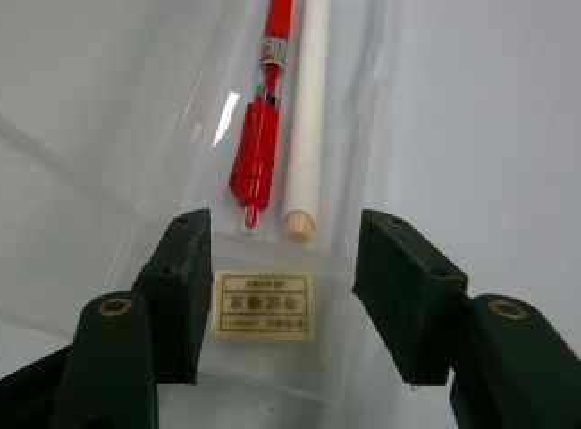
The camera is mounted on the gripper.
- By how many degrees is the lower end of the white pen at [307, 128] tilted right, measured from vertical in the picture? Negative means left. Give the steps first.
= Ends: lower [298, 240]; upper [316, 0]
Result: -5
